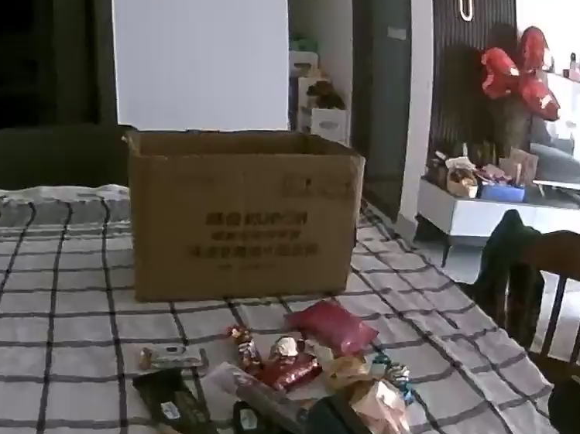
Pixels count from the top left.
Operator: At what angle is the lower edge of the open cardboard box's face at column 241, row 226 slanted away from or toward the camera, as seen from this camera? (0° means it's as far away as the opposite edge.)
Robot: 22° away.
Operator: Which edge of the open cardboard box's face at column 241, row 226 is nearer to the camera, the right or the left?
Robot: Left.
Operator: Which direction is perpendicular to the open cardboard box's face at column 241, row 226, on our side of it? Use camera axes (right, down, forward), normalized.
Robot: [0.32, 0.35, -0.88]
